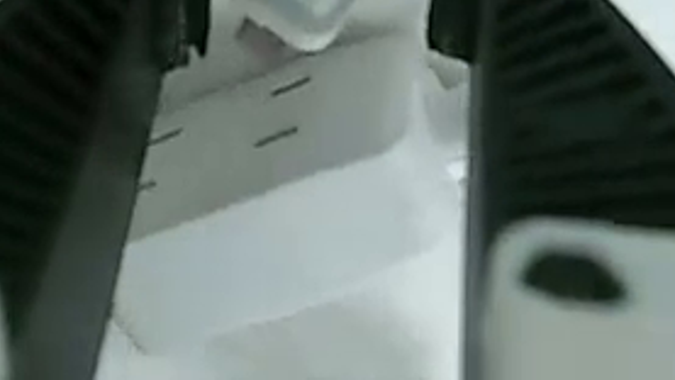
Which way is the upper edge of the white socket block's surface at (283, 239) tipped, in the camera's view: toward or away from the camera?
toward the camera

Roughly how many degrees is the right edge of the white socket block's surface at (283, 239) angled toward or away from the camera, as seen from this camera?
4 degrees toward the camera

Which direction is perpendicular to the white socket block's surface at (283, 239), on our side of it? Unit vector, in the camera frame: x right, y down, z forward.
(0.00, 0.75, -0.66)

